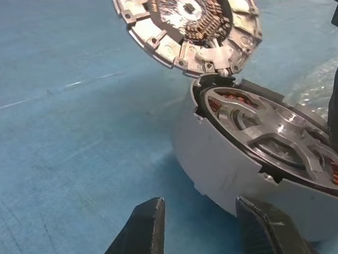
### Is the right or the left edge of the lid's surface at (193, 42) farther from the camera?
the right edge

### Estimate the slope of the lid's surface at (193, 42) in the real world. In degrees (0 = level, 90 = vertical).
34°

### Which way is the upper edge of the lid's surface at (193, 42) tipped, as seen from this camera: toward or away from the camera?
away from the camera

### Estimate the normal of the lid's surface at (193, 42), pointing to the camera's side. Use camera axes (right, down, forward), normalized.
(0.35, -0.36, -0.86)

